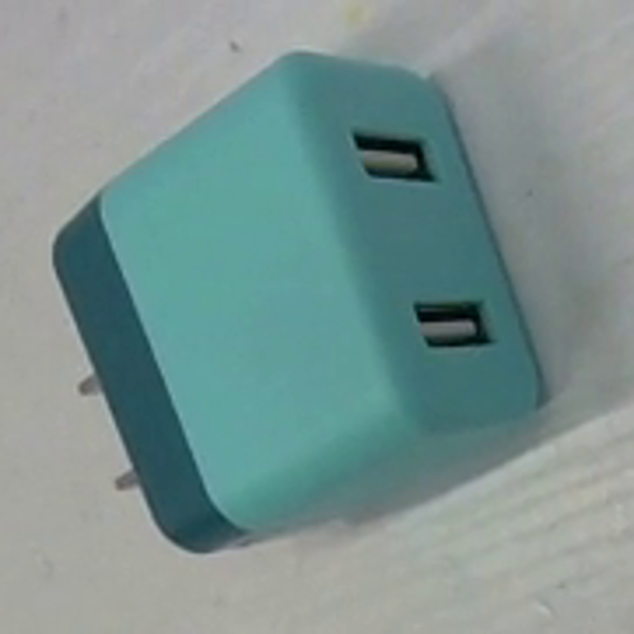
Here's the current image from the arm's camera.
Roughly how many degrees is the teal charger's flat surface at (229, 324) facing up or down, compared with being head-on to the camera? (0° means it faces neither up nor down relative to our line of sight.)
down by 5°
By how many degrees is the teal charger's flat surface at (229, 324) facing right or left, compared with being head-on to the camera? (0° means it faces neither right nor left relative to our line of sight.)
left by 44°
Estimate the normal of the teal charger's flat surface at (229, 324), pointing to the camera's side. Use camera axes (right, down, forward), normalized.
(-0.65, 0.06, -0.76)
